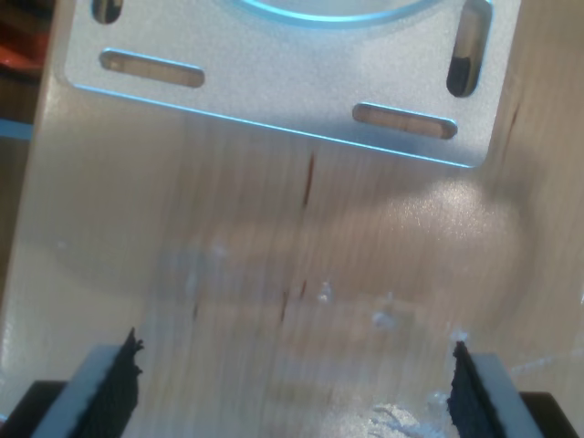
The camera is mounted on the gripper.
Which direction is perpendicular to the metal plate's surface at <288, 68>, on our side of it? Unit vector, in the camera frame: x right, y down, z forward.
x=0.01, y=0.11, z=-0.99
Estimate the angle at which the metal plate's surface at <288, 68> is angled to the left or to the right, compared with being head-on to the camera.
0 degrees.
